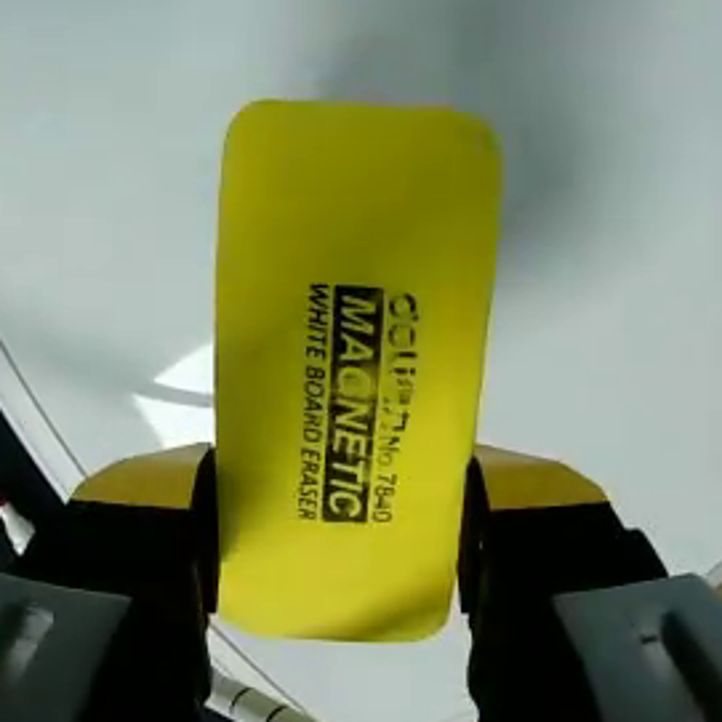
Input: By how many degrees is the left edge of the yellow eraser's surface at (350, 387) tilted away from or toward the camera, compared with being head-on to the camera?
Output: toward by 3°
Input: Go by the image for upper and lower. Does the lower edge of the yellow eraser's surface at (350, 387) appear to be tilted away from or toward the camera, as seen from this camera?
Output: away
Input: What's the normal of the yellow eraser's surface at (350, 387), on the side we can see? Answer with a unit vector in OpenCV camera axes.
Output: [0.06, 0.20, -0.98]
